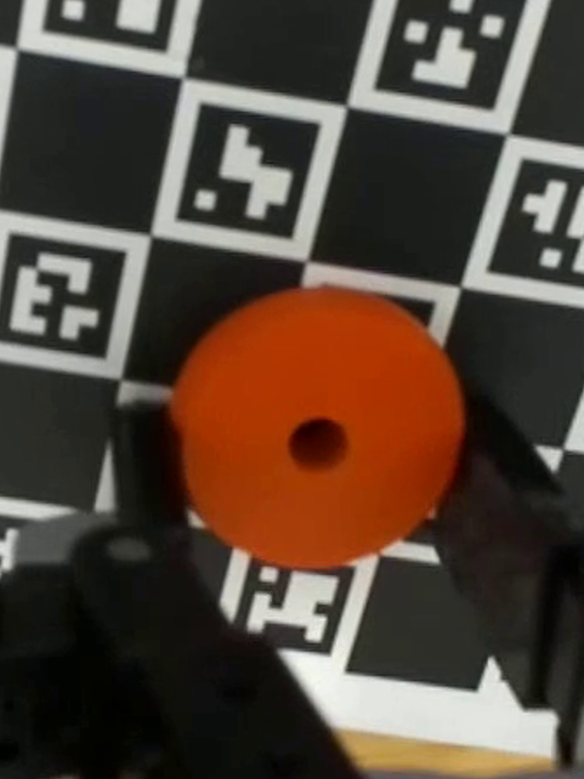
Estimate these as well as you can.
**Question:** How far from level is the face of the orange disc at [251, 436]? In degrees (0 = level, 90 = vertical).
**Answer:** 7 degrees.

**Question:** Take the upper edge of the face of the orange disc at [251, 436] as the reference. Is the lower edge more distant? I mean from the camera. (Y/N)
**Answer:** Y

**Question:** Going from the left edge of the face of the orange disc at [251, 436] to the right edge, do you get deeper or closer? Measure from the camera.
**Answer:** Deeper.

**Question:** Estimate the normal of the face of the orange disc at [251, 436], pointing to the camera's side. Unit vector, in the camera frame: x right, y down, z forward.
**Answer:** [0.18, 0.33, -0.93]

